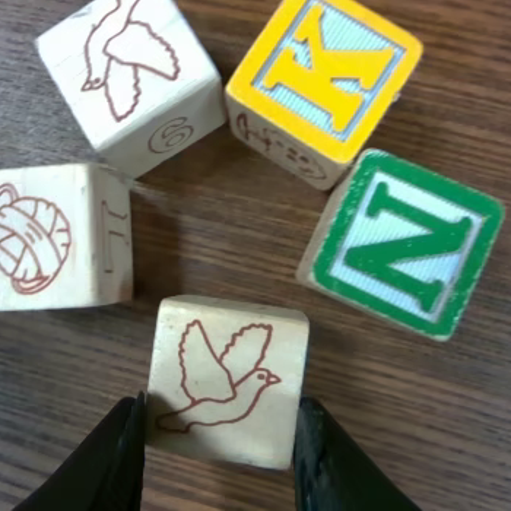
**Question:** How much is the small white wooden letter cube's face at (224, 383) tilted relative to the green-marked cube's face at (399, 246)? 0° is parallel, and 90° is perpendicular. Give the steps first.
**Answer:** Normal (right, down, forward): (-0.03, -0.02, -1.00)
Other normal: (-0.02, -0.04, -1.00)
Result: 1°

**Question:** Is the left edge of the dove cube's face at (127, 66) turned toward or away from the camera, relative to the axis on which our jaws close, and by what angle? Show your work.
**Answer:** Normal (right, down, forward): (-0.02, -0.04, -1.00)
Line between the fingertips: (1.00, 0.01, 0.07)
Result: 5° away

